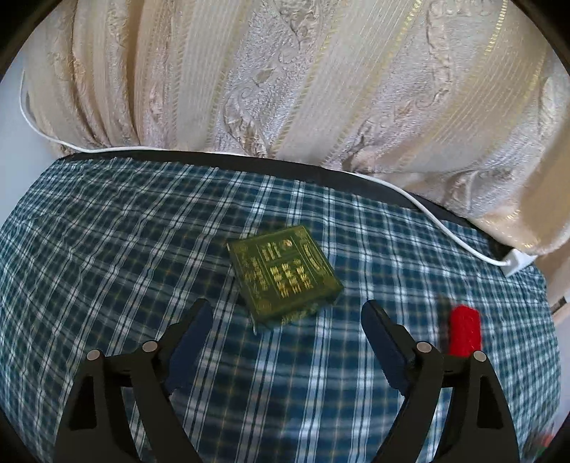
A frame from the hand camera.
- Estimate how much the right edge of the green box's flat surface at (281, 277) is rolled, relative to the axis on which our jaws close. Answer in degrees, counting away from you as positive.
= 5
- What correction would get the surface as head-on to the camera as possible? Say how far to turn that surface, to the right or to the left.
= turn it left by 6 deg
